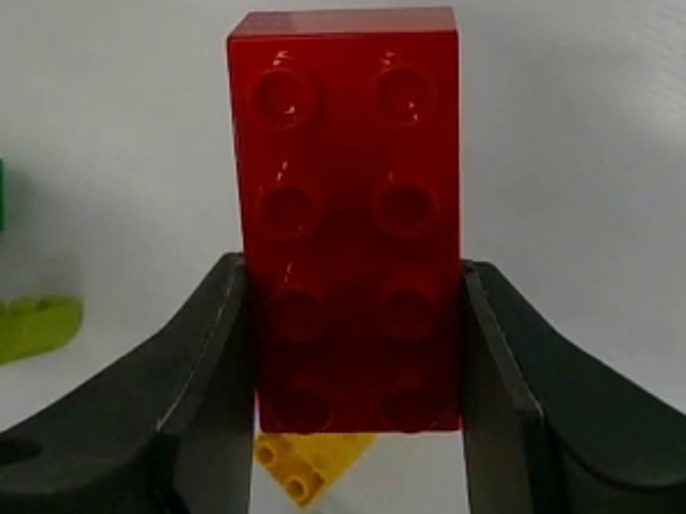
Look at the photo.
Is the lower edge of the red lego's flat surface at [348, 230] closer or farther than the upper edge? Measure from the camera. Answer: farther
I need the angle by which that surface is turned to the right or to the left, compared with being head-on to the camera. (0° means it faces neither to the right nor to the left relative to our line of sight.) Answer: to the left by 5 deg
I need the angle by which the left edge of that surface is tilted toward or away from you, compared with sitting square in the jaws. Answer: away from me by 3 deg
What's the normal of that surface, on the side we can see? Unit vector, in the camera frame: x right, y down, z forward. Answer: [-0.08, 0.38, -0.92]
